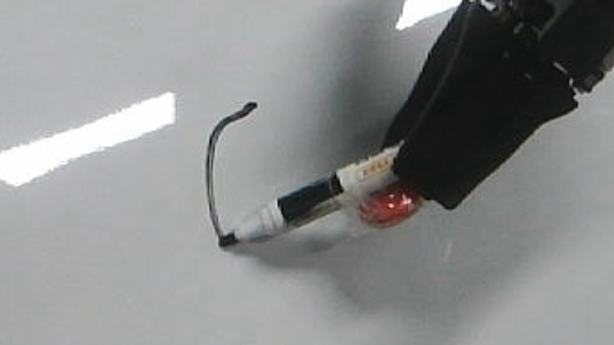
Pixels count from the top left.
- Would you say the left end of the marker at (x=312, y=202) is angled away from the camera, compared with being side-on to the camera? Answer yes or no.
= Yes.
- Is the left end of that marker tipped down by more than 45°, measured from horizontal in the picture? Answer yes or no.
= No.
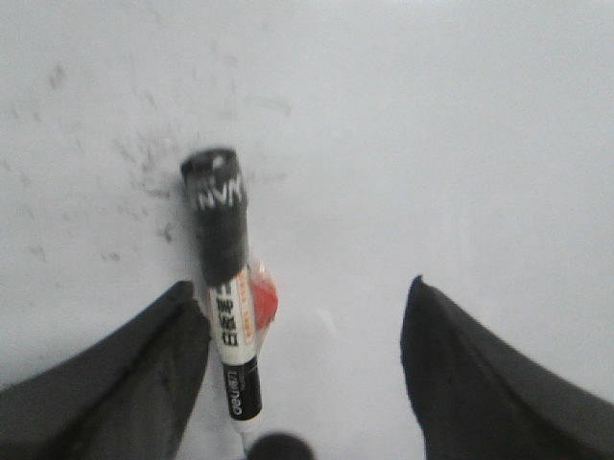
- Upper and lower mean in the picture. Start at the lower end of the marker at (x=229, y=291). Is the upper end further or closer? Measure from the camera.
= Closer.
